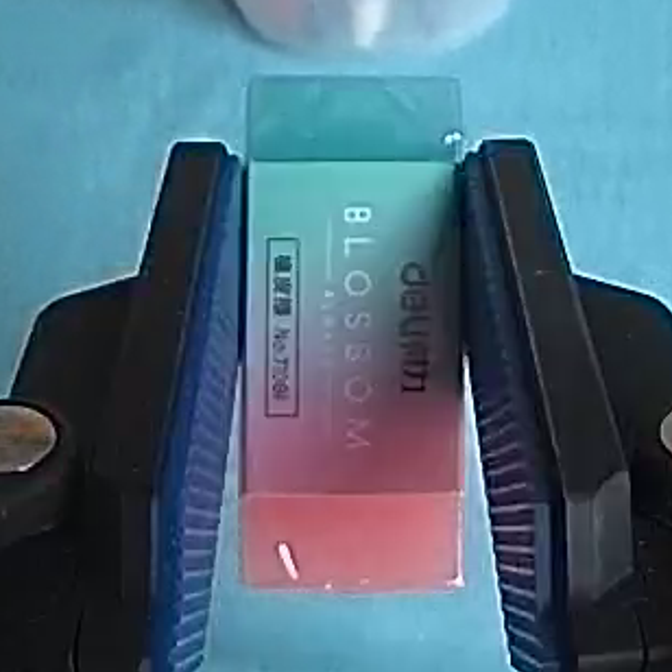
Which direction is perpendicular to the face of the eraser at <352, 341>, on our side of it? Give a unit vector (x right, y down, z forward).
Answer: (0.03, 0.13, -0.99)
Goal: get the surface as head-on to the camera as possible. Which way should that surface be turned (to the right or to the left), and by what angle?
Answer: turn it 3 degrees to the left
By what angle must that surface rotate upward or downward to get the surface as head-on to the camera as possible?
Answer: turn it 8 degrees upward
